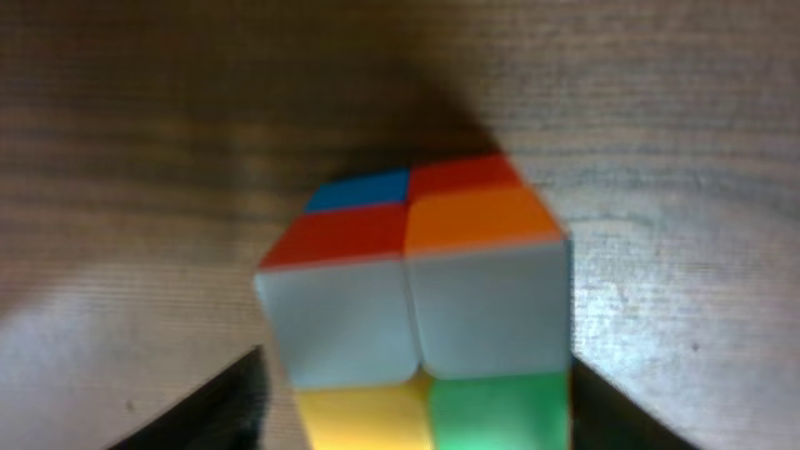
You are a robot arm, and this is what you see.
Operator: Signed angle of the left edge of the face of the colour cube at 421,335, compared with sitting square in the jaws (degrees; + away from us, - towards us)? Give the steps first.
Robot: Normal (right, down, forward): x=-0.08, y=0.35, z=-0.93
Line between the fingertips: x=1.00, y=0.01, z=0.00
Result: 5
